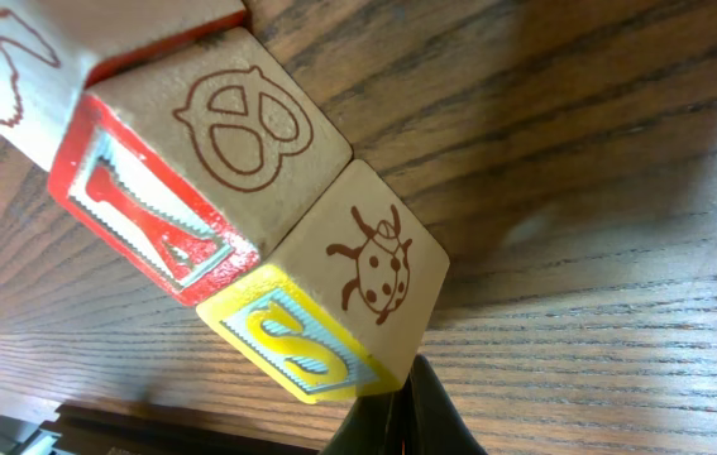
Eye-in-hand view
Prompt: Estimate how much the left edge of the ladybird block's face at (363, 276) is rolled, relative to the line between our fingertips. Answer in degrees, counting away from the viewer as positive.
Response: -43

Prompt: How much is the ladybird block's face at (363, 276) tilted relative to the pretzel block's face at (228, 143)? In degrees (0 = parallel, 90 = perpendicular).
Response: 0 deg

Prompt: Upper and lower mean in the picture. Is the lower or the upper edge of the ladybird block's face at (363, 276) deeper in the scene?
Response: Upper

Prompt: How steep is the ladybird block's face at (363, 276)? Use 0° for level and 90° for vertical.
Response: 86 deg

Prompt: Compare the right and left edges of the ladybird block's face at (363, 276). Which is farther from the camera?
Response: Right

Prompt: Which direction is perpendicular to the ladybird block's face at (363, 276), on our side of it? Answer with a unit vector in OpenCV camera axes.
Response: [0.61, -0.33, -0.72]

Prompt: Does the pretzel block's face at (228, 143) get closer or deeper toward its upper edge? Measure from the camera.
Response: Deeper

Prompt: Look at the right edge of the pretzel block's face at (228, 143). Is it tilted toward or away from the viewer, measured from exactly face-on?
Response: Away

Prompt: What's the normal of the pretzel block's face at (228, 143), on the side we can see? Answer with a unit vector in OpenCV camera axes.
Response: [0.61, -0.33, -0.72]

